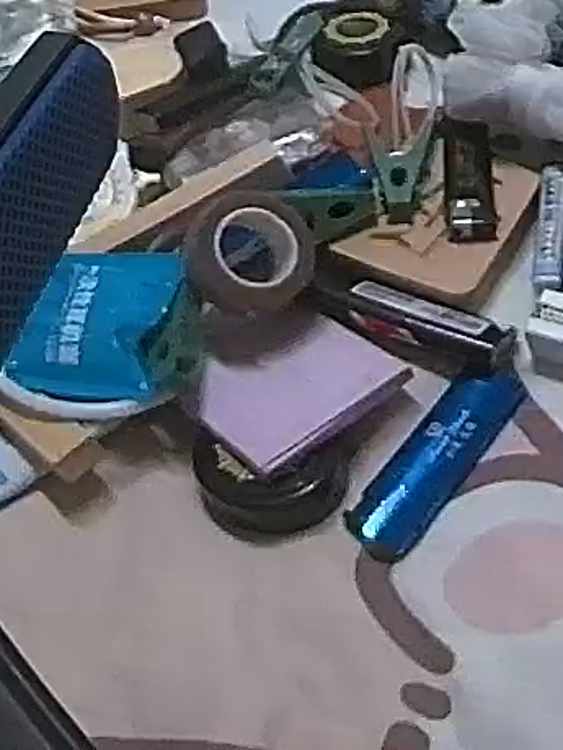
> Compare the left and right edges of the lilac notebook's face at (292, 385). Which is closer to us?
Right
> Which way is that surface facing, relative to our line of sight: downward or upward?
Up
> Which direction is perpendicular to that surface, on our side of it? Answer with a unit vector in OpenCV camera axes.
x=-0.24, y=-0.72, z=-0.66
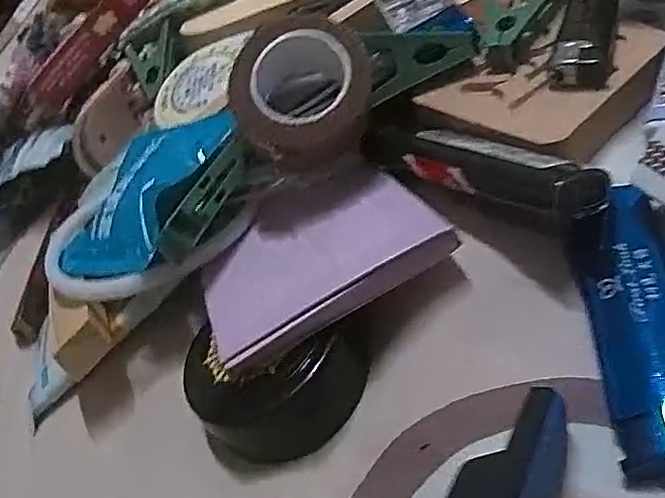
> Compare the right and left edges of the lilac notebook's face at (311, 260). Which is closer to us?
Right
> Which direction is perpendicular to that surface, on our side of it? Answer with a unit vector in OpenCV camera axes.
x=-0.38, y=-0.80, z=-0.46
